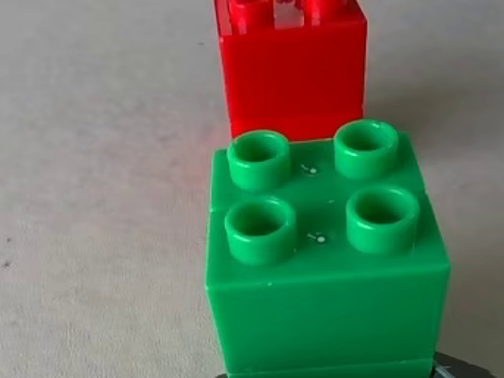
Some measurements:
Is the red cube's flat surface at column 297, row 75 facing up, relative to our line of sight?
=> no
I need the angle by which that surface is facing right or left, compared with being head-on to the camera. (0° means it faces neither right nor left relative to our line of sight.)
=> right by 7 degrees
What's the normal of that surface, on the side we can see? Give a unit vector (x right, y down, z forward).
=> x=0.06, y=0.61, z=-0.79
